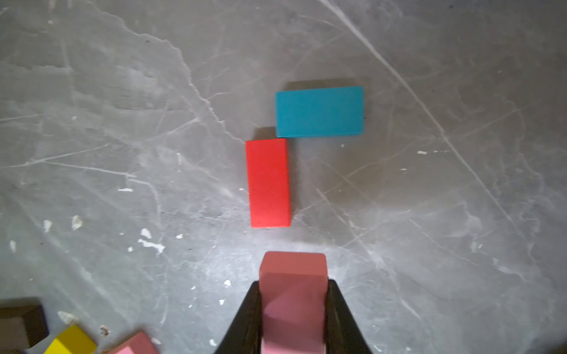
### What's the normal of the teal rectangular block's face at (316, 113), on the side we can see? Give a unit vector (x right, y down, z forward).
[-0.11, 0.11, -0.99]

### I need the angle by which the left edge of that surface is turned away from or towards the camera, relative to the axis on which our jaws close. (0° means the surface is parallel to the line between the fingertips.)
Away from the camera by 5 degrees

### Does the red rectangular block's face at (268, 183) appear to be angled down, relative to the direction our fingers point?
No

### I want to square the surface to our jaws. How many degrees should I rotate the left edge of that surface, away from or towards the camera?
Turn it towards the camera by 5 degrees

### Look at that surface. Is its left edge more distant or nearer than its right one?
More distant

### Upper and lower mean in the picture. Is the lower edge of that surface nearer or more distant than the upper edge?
More distant

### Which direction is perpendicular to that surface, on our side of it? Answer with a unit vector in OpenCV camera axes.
[-0.13, 0.11, -0.99]

